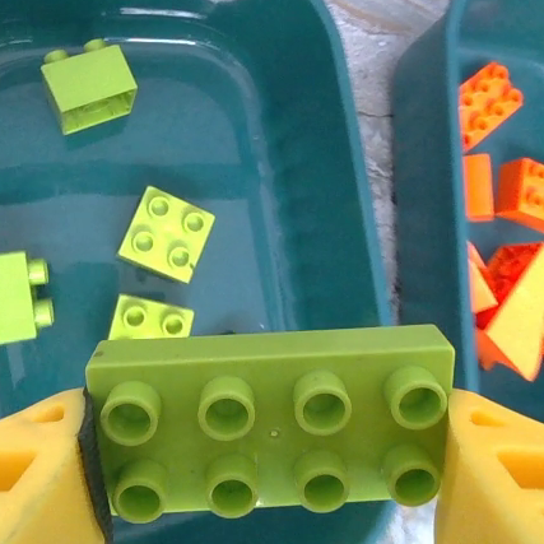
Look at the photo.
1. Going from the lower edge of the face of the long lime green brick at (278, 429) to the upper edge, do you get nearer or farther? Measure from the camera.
Nearer
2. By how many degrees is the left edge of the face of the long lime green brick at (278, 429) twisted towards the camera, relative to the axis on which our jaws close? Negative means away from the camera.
2
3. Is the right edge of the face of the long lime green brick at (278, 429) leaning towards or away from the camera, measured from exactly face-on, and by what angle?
Away by 4°
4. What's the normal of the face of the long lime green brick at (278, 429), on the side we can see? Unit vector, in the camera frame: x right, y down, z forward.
x=0.05, y=0.30, z=-0.95
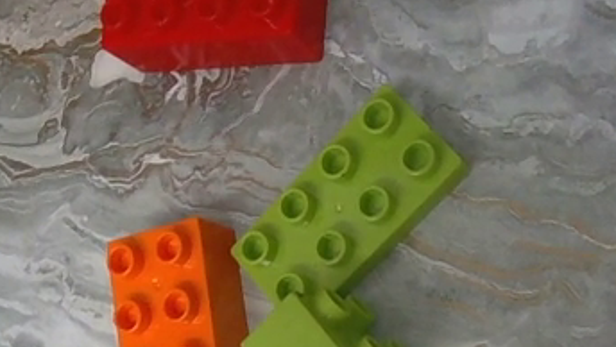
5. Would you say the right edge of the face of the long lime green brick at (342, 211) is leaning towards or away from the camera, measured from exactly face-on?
Towards
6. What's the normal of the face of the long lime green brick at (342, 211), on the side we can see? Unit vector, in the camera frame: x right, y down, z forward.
x=-0.41, y=-0.22, z=-0.88
